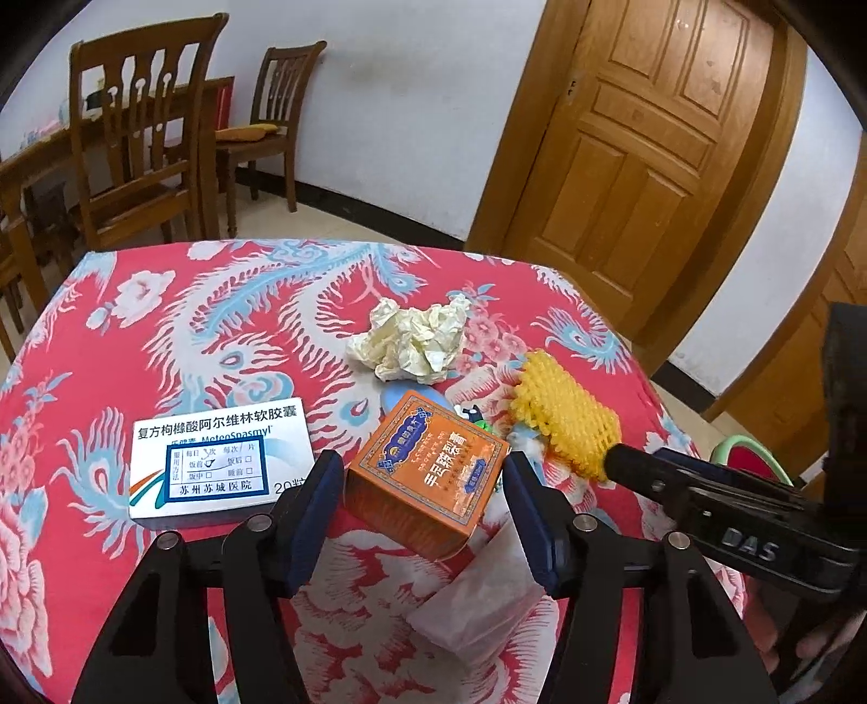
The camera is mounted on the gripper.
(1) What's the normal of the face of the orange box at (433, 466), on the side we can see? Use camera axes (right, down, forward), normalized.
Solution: x=0.21, y=-0.73, z=-0.65
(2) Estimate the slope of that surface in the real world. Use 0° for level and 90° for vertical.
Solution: 3 degrees.
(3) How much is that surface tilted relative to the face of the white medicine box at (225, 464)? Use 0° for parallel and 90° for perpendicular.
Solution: 3 degrees.
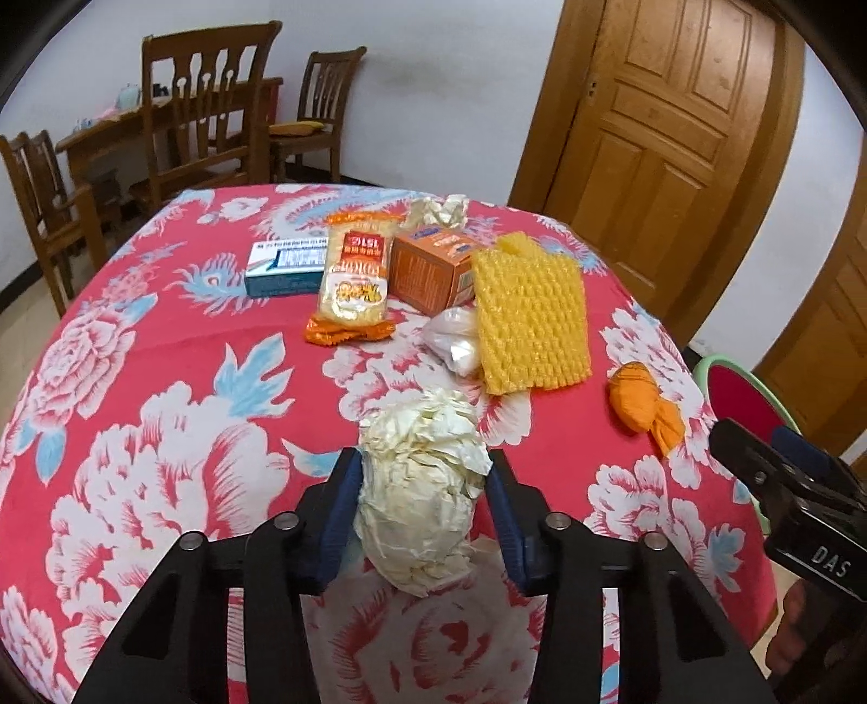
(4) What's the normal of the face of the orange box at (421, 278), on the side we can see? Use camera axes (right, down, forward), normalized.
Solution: x=-0.55, y=0.49, z=-0.68
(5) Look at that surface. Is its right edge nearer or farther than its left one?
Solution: Nearer.
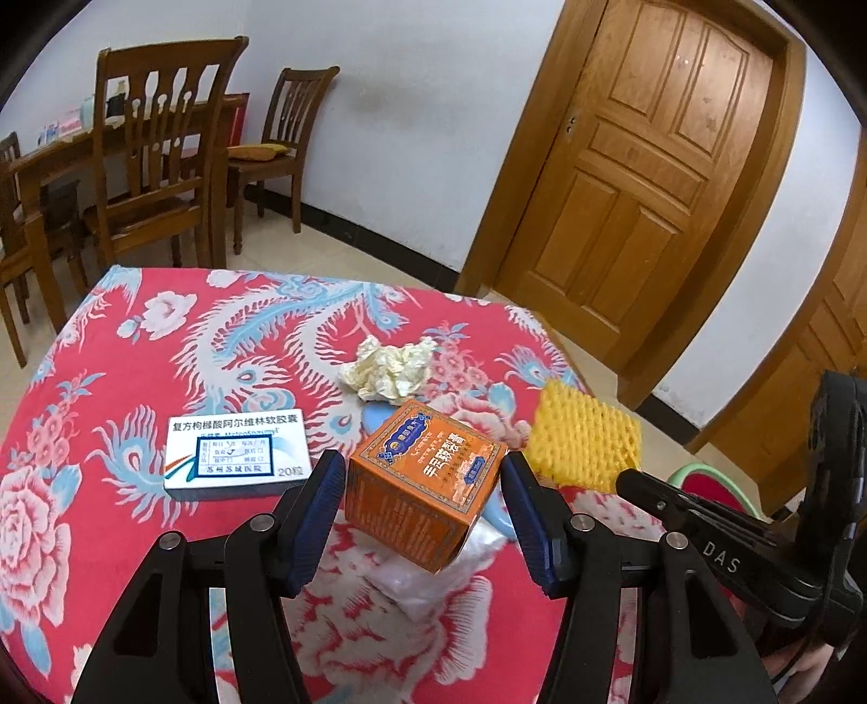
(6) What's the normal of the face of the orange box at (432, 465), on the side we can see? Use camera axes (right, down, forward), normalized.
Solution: x=0.17, y=-0.83, z=-0.53
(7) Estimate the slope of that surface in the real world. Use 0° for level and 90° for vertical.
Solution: 10 degrees.
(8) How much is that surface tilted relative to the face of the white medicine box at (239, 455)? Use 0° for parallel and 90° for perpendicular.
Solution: 11 degrees.
